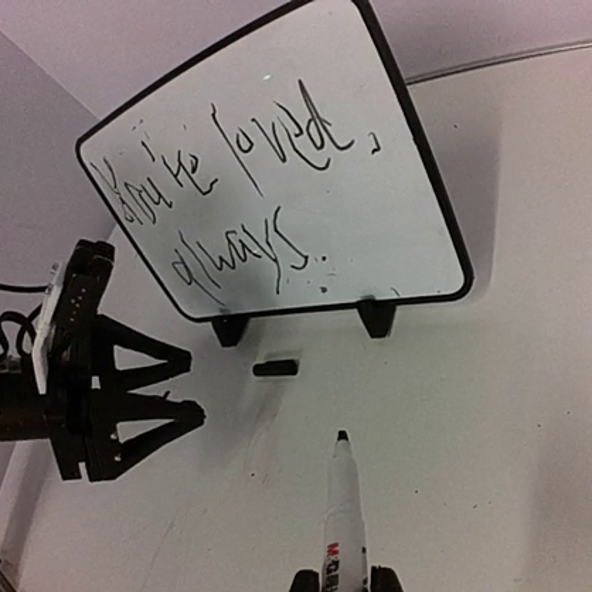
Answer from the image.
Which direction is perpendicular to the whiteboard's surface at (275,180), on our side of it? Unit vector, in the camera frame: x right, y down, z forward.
(-0.46, 0.62, -0.63)
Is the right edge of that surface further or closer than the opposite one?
Closer.
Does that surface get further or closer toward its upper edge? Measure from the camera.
Closer.
